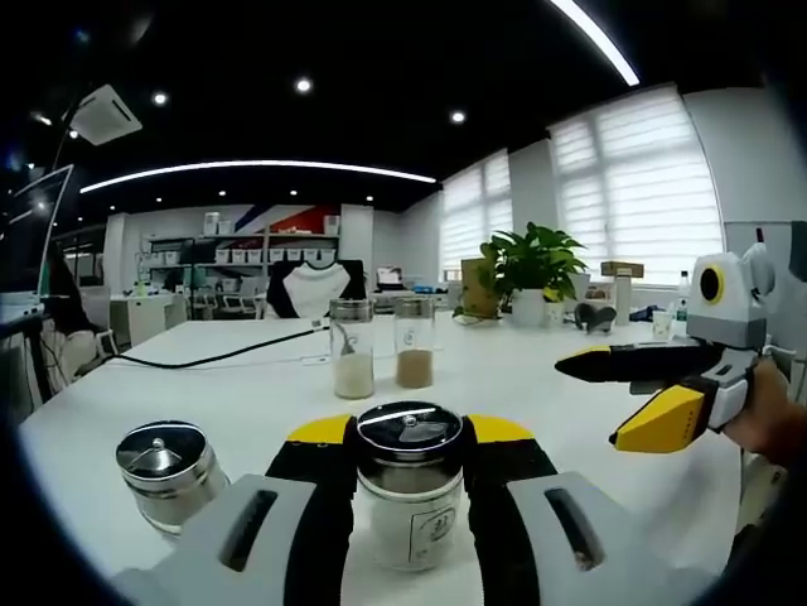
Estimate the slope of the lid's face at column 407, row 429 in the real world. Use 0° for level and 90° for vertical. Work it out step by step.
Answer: Normal (right, down, forward): (0.02, -0.99, -0.15)
Up: (0.00, -1.00, -0.08)
Result: 4°.
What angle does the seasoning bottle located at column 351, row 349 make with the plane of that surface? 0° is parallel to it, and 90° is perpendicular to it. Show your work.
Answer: Ends: upper column 351, row 299; lower column 353, row 398
Axis, lower to upper (right, down, forward): (0.02, -1.00, -0.07)
Other normal: (0.02, -0.99, -0.15)
Result: 86°.
